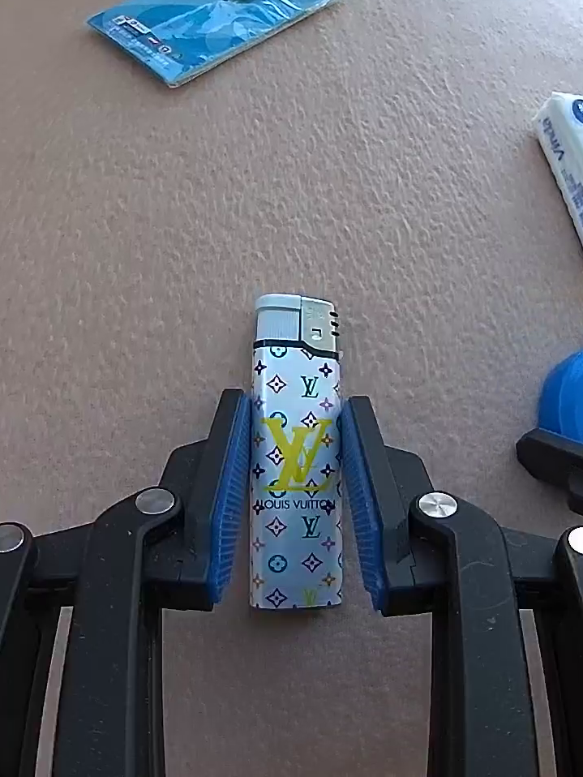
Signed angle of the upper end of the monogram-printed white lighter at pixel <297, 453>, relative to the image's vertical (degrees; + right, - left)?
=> 1
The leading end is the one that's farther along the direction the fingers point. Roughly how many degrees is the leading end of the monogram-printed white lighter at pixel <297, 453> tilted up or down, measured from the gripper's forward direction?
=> up by 49°
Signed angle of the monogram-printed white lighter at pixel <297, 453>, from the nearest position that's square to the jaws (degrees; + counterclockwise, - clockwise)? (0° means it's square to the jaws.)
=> -1
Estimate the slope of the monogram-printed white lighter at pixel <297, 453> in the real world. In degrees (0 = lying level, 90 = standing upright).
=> 0°
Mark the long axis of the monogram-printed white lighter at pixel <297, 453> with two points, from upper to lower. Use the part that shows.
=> <300, 294> and <295, 610>
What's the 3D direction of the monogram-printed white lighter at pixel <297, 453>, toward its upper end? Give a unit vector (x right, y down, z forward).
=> x=0.02, y=-0.97, z=0.23
